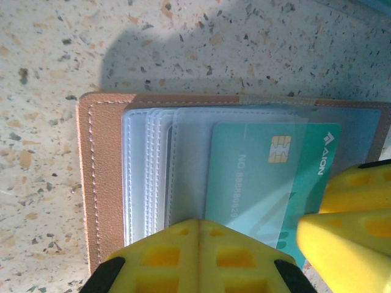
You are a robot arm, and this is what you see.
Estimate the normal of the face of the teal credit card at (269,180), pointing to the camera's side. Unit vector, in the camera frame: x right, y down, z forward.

[0.22, 0.33, -0.92]

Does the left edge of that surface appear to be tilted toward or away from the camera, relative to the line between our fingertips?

Toward the camera.

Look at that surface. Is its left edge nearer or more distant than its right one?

Nearer.

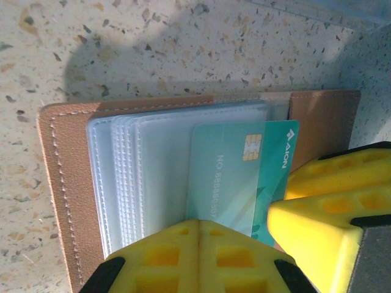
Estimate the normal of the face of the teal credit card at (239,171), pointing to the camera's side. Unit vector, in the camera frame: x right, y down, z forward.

[0.48, 0.28, -0.83]

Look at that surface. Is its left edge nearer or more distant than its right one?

Nearer.

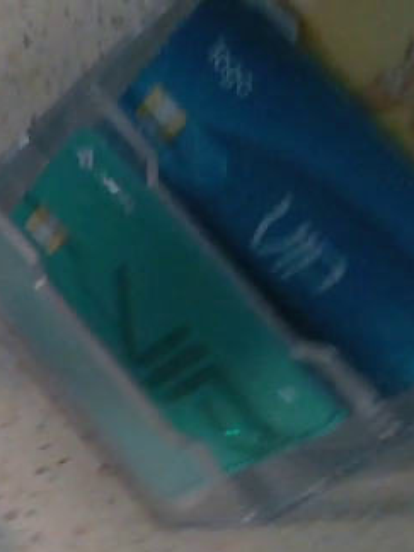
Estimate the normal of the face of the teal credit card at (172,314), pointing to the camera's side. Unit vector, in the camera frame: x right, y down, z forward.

[-0.36, 0.32, -0.88]

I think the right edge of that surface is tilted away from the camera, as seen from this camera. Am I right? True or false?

False.

